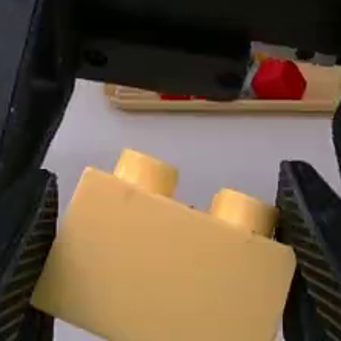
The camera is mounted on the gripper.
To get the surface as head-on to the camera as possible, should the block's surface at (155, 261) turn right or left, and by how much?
Turn it right by 3°
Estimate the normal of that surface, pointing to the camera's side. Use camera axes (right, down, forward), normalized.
x=-0.02, y=0.02, z=-1.00
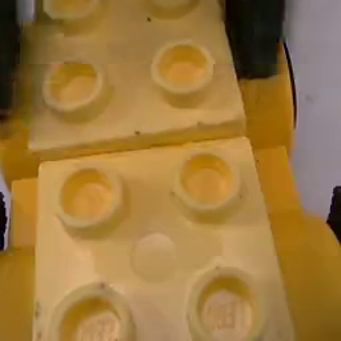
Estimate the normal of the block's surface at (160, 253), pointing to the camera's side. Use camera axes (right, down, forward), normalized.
x=-0.04, y=-0.36, z=-0.93
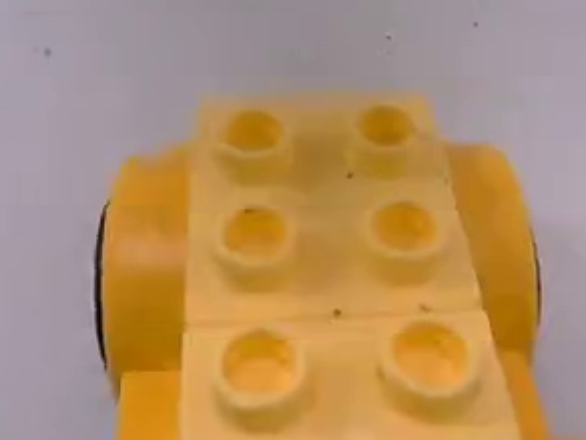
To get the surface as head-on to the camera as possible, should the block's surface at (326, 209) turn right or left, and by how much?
0°
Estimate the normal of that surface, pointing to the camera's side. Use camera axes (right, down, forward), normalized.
x=-0.03, y=-0.65, z=-0.76
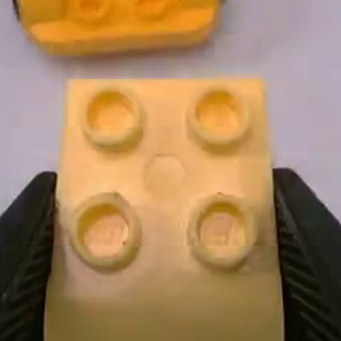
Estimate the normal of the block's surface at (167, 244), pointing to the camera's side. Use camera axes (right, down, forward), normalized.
x=-0.01, y=-0.23, z=-0.97
